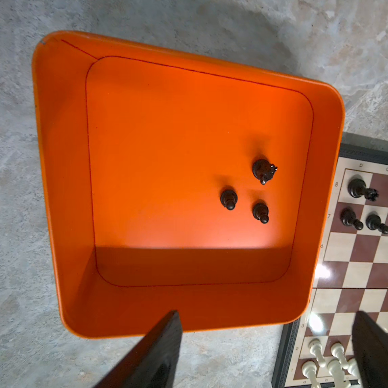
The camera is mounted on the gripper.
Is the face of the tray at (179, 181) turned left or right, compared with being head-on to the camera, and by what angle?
7 degrees left.
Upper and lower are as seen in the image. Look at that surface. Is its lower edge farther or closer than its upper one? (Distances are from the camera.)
Farther.
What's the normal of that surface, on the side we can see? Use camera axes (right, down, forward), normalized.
[-0.07, 0.28, -0.96]
